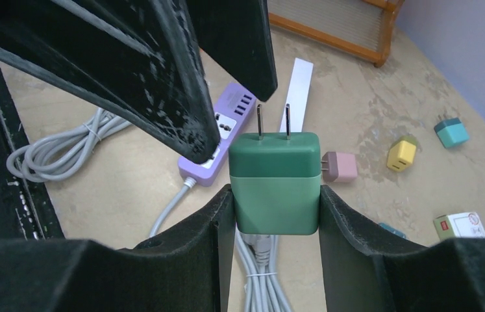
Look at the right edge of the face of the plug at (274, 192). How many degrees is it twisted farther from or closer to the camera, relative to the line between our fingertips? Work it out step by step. Normal (right, down, forward): x=-0.20, y=0.36, z=-0.91
Line between the fingertips: x=0.99, y=0.00, z=-0.13
Result: closer by 4°
